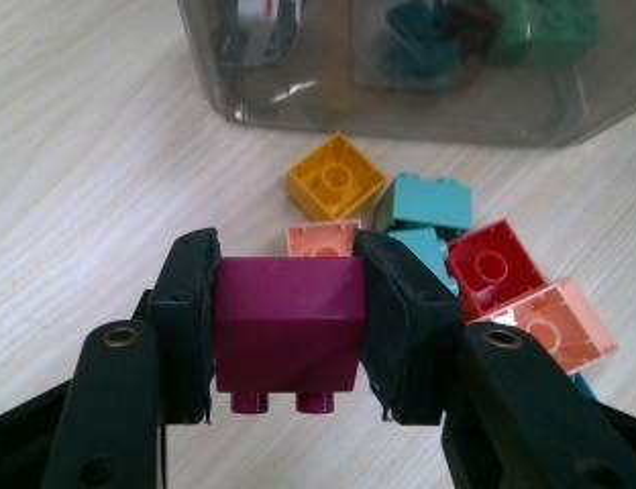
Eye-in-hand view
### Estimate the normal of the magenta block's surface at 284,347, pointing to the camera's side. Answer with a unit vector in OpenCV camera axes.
[0.15, 0.43, -0.89]

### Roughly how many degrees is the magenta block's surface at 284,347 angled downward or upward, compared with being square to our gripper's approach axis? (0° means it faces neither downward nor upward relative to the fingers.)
8 degrees downward.

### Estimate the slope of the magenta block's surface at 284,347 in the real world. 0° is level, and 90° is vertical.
44 degrees.

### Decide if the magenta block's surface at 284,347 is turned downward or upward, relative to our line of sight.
Downward.

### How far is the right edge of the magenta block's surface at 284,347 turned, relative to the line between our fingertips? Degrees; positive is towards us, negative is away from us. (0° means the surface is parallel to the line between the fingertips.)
-1

